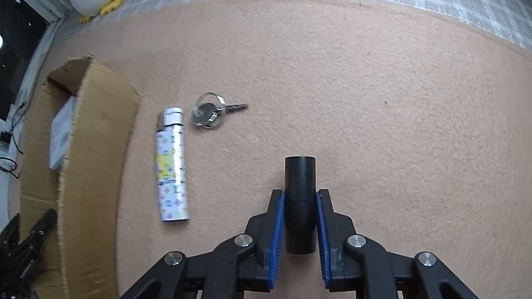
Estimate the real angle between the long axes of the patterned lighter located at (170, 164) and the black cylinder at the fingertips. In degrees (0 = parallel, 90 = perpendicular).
13 degrees
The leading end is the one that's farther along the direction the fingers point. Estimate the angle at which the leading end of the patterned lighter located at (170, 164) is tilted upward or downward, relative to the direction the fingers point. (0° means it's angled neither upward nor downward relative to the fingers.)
59 degrees upward
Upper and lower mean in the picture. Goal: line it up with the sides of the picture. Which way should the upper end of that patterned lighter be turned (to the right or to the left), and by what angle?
Turn it 2 degrees to the right
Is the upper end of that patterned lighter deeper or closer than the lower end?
Deeper
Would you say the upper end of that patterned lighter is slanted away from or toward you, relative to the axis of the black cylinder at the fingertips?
Away from me
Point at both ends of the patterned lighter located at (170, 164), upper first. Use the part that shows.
(170, 107) and (175, 220)
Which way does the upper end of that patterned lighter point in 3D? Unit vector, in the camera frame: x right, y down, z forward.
x=-0.13, y=-0.96, z=0.25
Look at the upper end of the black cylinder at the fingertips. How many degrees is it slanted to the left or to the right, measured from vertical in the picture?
0 degrees
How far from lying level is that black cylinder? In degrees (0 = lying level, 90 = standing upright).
7 degrees
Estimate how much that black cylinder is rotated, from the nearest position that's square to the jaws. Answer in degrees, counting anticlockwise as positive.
0
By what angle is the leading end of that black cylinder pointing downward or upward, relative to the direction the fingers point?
67 degrees upward
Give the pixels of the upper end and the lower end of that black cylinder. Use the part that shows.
(300, 156) and (300, 254)
